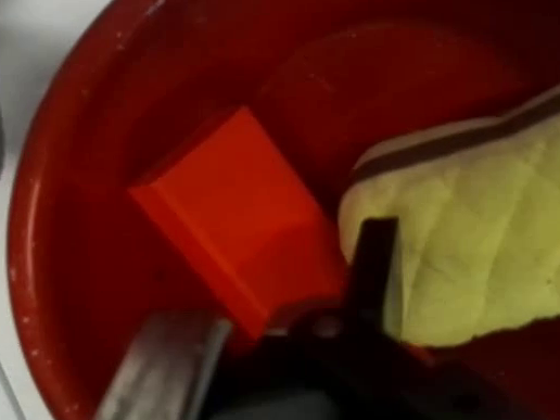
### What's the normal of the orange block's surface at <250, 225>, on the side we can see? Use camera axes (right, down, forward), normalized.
(0.46, -0.07, -0.89)

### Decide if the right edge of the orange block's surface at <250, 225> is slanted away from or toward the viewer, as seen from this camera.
away

